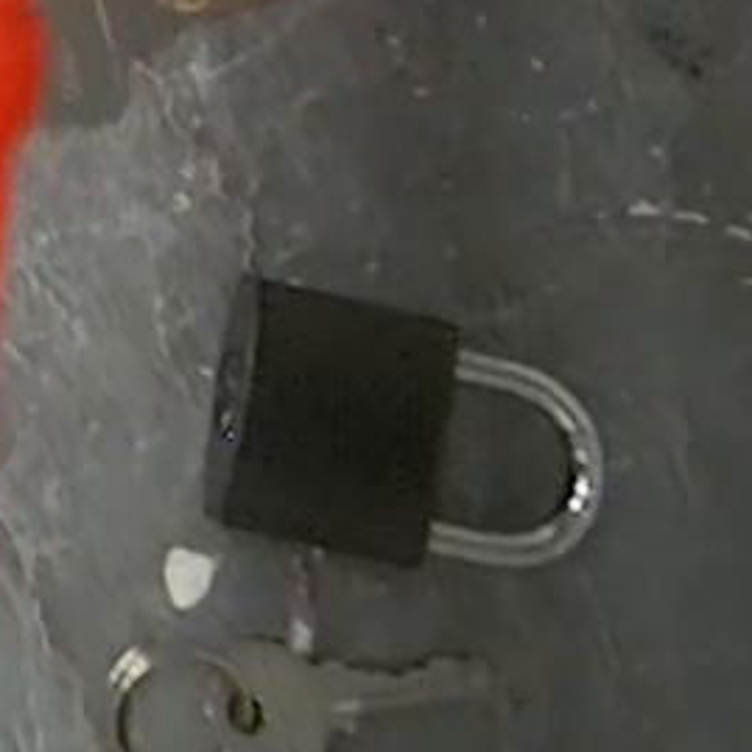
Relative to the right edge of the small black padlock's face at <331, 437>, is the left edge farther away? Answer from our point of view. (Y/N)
N
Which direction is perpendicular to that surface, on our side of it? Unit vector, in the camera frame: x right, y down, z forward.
[0.39, 0.09, -0.92]
